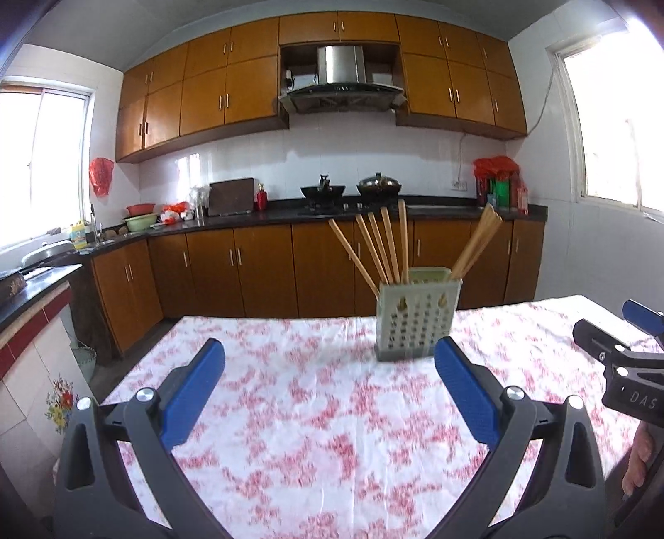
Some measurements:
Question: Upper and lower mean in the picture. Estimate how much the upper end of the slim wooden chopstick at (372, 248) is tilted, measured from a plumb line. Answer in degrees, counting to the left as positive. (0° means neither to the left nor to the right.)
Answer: 20

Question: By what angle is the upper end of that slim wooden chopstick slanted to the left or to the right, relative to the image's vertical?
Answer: 22 degrees left.

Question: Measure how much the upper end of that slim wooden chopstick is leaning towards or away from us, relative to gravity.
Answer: 21 degrees towards.

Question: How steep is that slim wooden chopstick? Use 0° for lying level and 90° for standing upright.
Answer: 62 degrees.

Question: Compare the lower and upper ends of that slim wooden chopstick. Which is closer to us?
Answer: Upper.

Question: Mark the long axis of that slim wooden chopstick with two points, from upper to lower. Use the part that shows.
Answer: (357, 214) and (385, 283)

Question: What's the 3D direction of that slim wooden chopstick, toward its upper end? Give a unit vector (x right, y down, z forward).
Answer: [-0.40, -0.74, -0.54]

